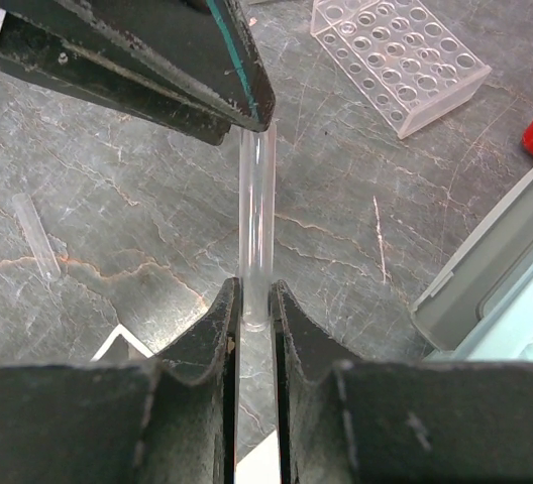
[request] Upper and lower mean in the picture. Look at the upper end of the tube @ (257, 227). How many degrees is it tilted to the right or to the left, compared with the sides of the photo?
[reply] To the right by 1 deg.
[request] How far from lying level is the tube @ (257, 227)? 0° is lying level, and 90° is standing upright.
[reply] 22 deg.
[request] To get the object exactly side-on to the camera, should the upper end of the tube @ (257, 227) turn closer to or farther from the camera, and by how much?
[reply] Turn it farther from the camera by 2 deg.
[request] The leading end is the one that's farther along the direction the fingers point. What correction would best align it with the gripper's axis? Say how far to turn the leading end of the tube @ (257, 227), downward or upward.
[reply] Turn it downward by 44 deg.
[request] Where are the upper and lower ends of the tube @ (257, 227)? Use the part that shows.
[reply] (259, 122) and (254, 331)
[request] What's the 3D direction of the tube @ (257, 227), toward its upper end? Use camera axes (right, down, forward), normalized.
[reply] [0.02, -1.00, -0.07]
